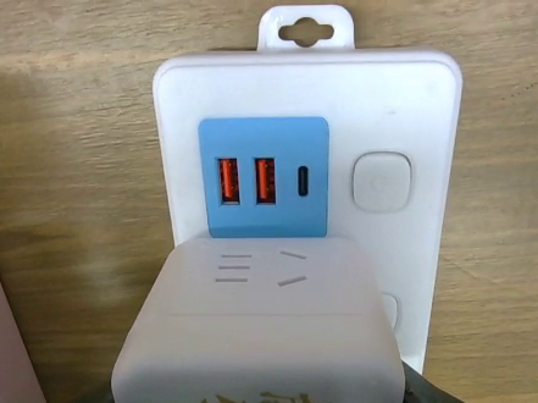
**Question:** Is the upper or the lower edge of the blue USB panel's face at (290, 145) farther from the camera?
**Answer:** Lower.

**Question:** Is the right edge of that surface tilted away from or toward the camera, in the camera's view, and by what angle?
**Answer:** 2 deg toward.

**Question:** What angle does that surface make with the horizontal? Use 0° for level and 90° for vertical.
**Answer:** 3 deg.

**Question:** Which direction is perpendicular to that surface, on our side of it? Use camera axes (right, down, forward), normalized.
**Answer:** [-0.07, 0.29, -0.95]

